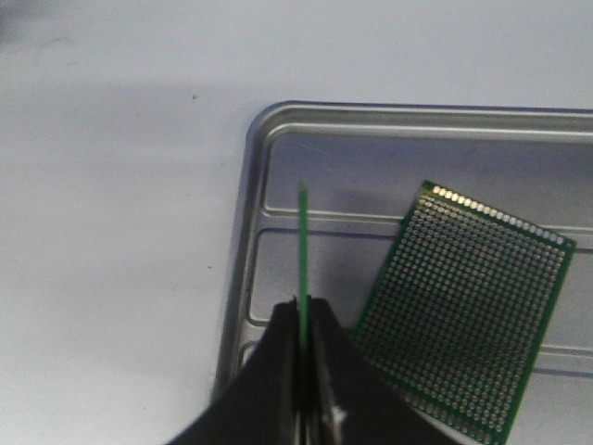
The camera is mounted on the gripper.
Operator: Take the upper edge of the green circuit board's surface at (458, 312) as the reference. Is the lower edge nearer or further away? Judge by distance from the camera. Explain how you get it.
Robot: Normal (right, down, forward): [-0.08, -0.32, -0.95]
Result: Nearer
